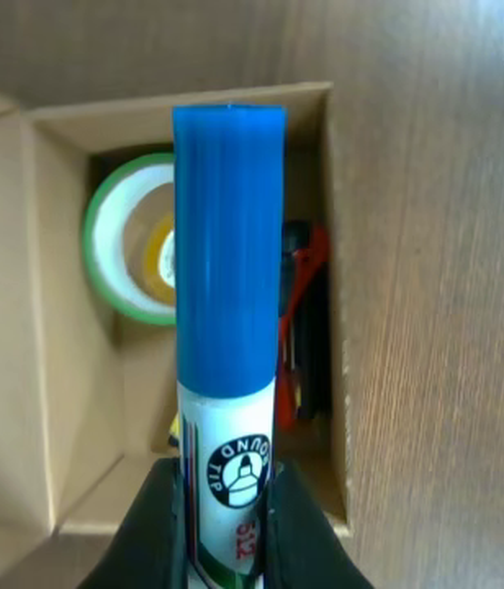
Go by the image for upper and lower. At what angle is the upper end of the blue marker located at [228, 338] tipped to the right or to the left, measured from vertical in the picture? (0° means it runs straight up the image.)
To the right by 1 degree.
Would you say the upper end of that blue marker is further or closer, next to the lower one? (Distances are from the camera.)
Closer.
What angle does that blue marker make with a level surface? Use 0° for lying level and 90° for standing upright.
10 degrees.
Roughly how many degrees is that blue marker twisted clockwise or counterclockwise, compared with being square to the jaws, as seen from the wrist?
Clockwise by 1 degree.
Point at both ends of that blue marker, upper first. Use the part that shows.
[233, 106] and [223, 586]
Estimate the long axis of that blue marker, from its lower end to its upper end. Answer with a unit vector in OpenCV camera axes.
[0.03, -0.98, -0.22]
